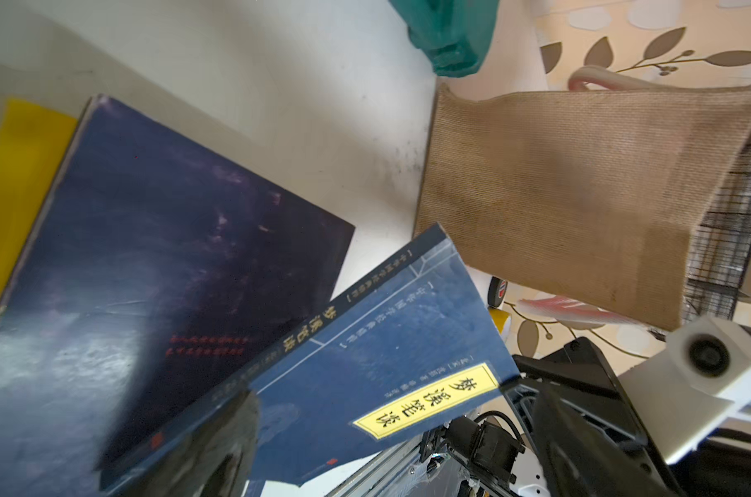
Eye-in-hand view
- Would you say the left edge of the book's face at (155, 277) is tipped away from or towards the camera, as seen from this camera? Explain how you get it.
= Normal (right, down, forward): (0.74, 0.23, -0.64)
Result: towards
